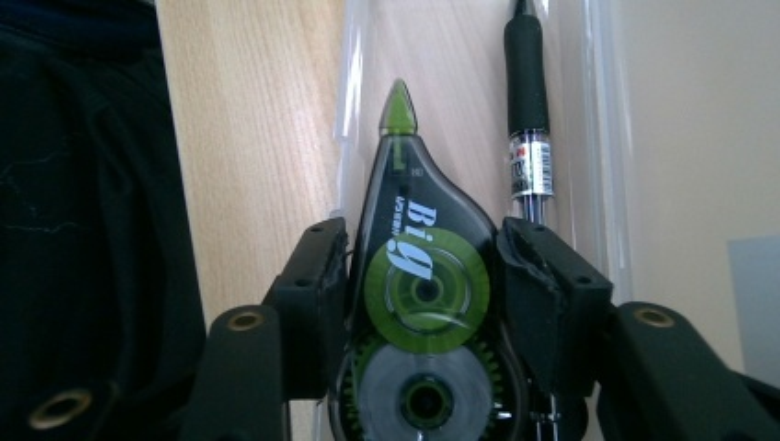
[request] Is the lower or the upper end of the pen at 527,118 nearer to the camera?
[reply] The lower end
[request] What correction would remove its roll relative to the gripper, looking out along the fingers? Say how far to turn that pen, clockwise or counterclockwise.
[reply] Turn it clockwise by 1 deg
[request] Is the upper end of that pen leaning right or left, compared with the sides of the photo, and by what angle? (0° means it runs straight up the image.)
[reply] Left by 4 deg
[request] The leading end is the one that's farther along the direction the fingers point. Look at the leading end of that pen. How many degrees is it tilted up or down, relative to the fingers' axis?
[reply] Up by 63 deg
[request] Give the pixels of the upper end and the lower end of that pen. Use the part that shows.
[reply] 519,0 and 534,223
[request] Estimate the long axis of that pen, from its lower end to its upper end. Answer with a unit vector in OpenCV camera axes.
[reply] [-0.01, -0.99, 0.15]
